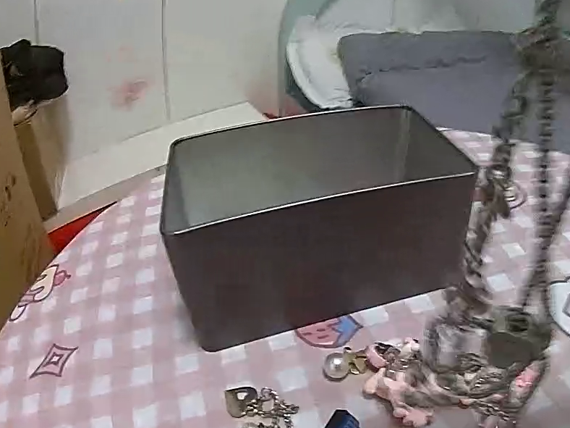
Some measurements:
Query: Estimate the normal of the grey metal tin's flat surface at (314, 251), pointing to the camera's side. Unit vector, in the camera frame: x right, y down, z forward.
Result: [0.19, 0.52, -0.84]
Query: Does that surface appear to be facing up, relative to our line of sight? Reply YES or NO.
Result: NO
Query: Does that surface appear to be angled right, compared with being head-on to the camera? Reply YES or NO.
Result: YES
